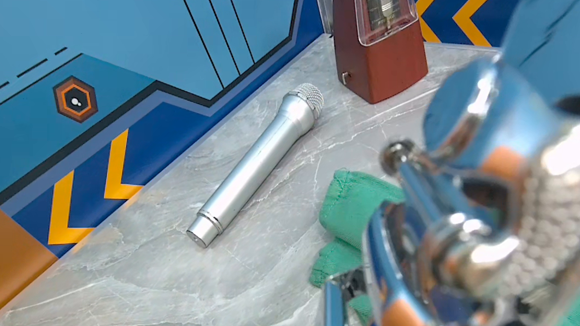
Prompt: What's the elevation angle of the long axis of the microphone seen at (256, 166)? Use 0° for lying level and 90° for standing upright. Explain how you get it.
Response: Ends: lower (195, 242); upper (317, 89)
Axis, upper to lower (right, down, forward): [-0.55, 0.66, -0.51]
Up: [-0.30, -0.77, -0.57]
Result: 3 degrees

